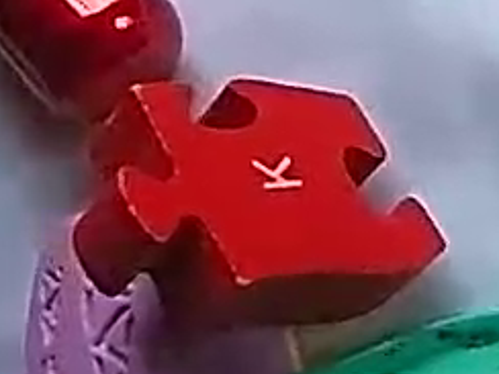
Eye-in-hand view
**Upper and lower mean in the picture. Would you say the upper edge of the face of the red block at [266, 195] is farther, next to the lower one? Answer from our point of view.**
yes

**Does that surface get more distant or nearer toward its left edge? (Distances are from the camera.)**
nearer

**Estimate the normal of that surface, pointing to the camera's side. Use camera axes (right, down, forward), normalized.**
x=0.48, y=-0.52, z=-0.71

